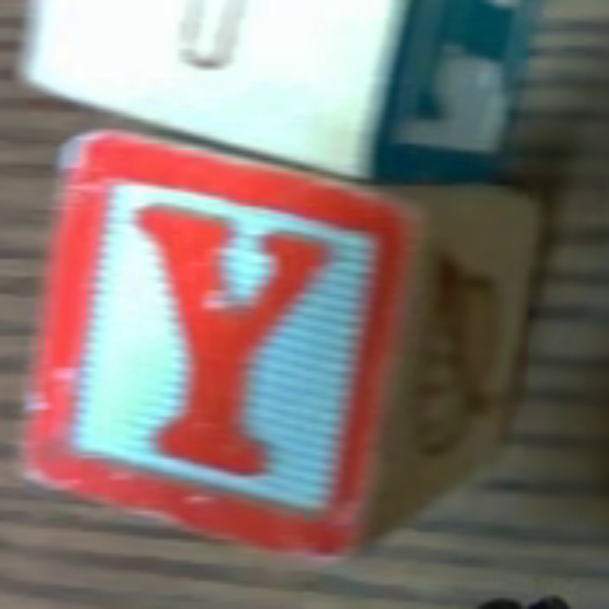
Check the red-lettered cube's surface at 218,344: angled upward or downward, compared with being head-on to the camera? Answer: downward
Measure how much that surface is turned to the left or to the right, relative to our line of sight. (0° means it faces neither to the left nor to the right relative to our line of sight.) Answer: to the left by 32°
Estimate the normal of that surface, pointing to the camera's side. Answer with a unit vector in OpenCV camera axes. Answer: x=-0.47, y=0.10, z=-0.88
